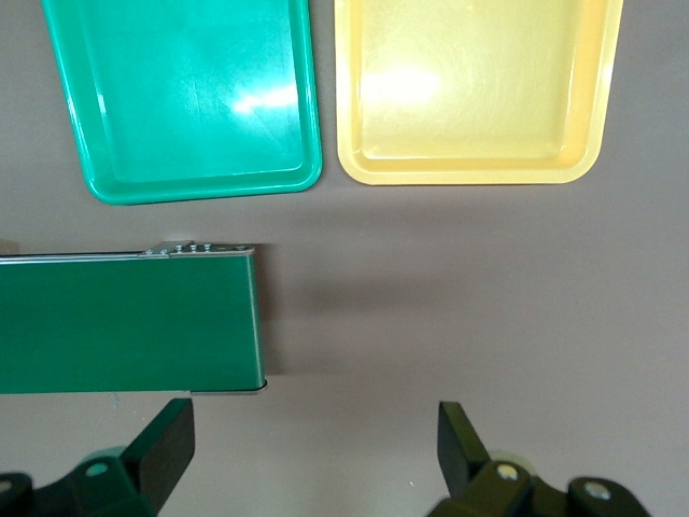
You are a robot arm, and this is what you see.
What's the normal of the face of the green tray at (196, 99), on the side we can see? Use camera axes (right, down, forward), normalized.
x=-0.03, y=0.27, z=-0.96
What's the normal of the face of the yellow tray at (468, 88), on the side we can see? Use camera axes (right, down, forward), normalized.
x=-0.02, y=0.27, z=-0.96
